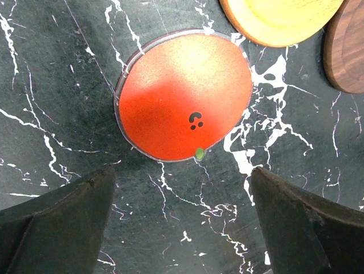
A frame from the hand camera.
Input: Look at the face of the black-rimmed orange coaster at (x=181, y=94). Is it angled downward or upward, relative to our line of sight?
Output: downward
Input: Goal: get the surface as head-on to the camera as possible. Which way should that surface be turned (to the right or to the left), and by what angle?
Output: turn it 20 degrees to the left
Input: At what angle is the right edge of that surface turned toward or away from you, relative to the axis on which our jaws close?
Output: 20 degrees away from me
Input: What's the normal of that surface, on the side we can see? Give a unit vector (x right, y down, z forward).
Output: (0.32, 0.44, -0.84)
